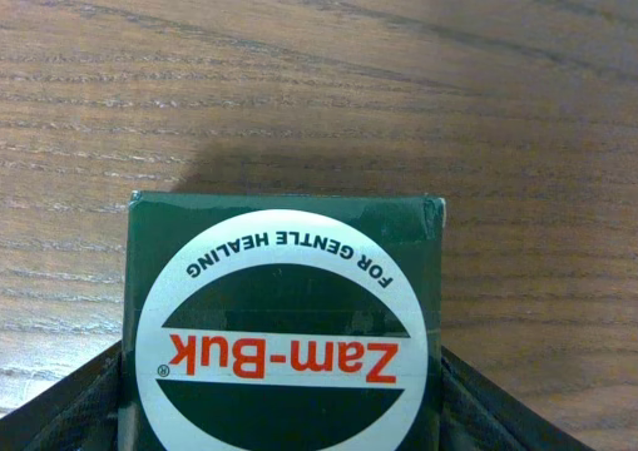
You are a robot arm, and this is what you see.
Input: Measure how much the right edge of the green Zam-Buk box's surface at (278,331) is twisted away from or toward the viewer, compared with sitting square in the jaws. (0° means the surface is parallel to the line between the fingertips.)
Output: 0 degrees
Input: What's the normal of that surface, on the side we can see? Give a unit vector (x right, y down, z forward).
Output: x=0.10, y=-0.06, z=-0.99
